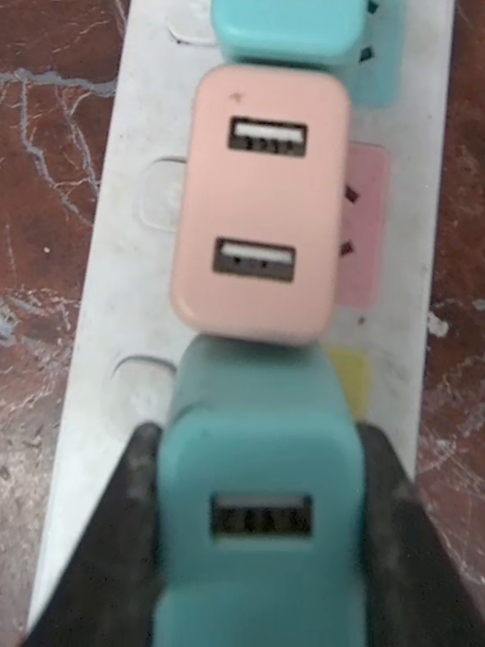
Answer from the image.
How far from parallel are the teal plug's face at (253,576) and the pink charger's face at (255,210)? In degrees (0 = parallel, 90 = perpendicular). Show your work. Normal (right, down, forward): [-0.01, 0.16, -0.99]
Other normal: [-0.11, 0.14, -0.98]
Result: 6°
